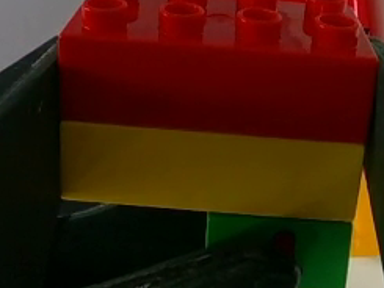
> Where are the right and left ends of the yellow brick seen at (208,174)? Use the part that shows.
(362,187) and (56,159)
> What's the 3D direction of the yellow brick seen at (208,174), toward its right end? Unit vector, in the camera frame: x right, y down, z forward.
(0.99, 0.09, -0.09)
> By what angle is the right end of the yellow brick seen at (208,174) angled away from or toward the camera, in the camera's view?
4 degrees toward the camera
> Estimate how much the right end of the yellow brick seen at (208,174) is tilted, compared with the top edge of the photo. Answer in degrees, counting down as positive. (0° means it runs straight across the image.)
5
